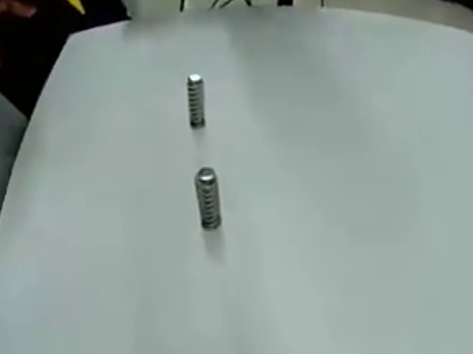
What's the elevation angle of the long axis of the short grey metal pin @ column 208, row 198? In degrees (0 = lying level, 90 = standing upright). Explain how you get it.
Ends: lower column 212, row 229; upper column 204, row 167
Axis, upper to lower (right, down, forward): (0.02, 0.68, 0.73)
Up: (0.00, -0.68, -0.74)
Result: 89°
